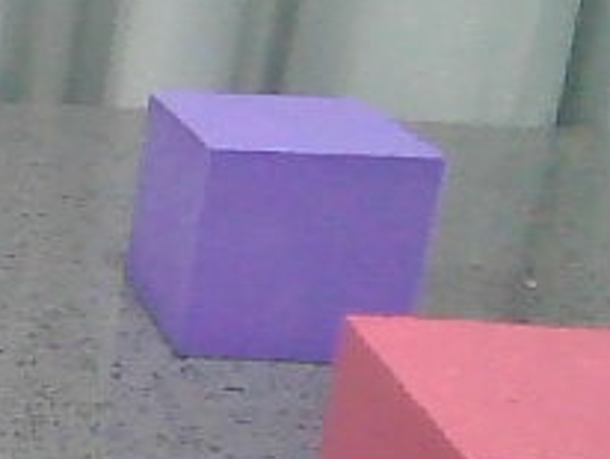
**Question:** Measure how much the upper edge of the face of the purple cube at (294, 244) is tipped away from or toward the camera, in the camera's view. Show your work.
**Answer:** Normal (right, down, forward): x=0.28, y=0.36, z=-0.89
Result: 23° toward

